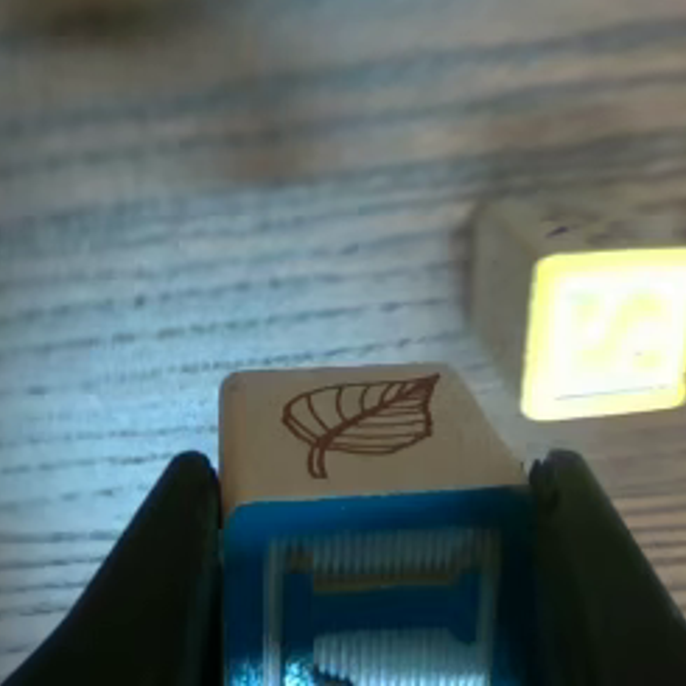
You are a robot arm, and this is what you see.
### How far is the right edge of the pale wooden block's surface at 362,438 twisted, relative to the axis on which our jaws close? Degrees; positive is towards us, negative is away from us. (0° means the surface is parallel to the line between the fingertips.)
1

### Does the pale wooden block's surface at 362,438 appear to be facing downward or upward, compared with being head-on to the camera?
Up.

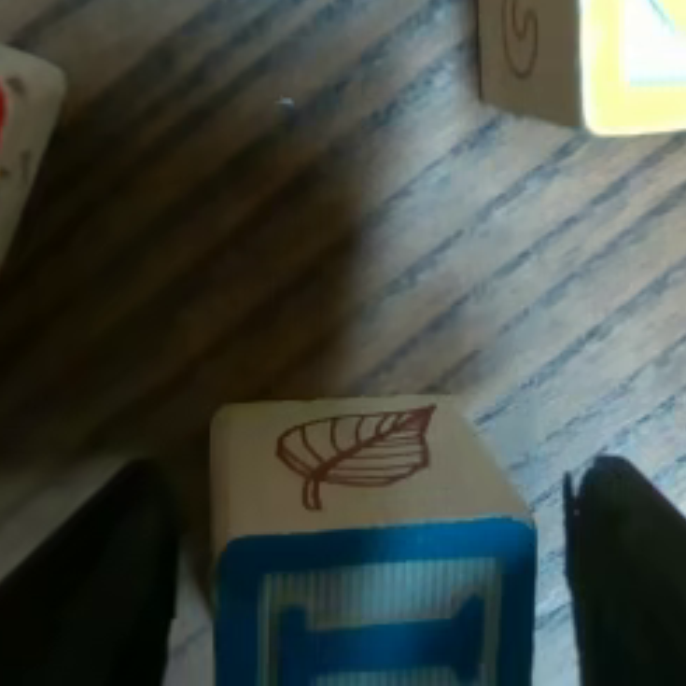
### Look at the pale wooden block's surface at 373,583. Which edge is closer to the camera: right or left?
Left.

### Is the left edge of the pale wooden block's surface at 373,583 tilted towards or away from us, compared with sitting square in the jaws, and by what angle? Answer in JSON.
{"direction": "towards", "degrees": 8}

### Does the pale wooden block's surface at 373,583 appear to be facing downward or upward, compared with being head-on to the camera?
Down.

